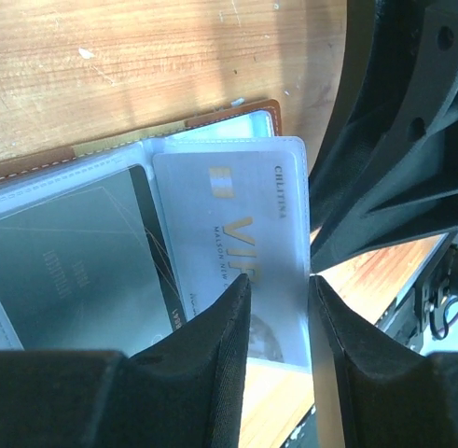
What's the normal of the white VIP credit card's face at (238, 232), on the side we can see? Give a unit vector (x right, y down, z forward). (-0.48, 0.38, -0.79)
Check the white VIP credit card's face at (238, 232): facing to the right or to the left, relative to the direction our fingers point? Left
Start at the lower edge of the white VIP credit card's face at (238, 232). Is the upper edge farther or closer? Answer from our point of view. Closer
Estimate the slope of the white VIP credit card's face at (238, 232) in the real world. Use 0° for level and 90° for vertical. 75 degrees
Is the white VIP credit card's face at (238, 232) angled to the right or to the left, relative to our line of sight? Left
